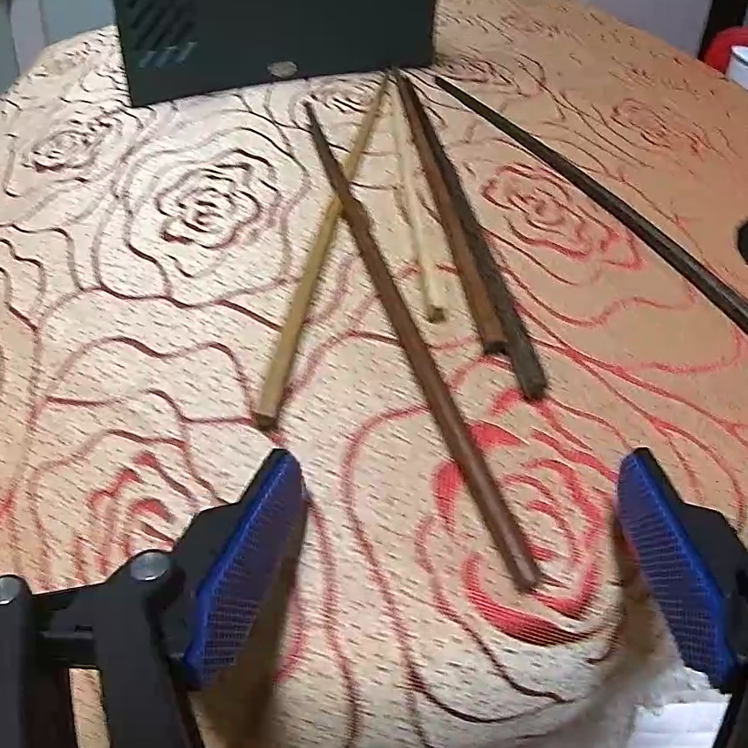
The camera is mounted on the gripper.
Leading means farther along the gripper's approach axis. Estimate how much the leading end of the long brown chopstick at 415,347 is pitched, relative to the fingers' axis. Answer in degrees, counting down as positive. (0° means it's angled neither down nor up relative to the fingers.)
-31
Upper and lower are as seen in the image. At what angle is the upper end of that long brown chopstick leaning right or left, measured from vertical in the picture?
25° left
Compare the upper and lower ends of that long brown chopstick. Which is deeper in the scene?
the upper end
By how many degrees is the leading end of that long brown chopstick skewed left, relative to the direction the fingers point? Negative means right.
25
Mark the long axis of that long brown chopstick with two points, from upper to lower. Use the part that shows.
304,102 and 534,589
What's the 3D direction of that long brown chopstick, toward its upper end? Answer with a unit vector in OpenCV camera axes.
x=-0.29, y=-0.73, z=0.62
